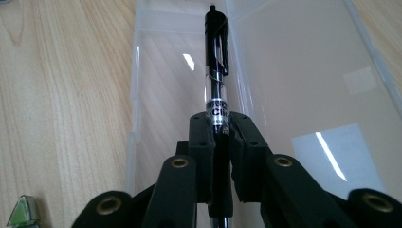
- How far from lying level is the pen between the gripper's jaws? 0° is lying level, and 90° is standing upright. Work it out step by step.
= Ends: upper 215,5; lower 223,227
Axis, lower to upper (right, down, forward): [-0.01, -0.95, 0.31]
Up: [0.19, -0.39, -0.90]
Result: 5°.
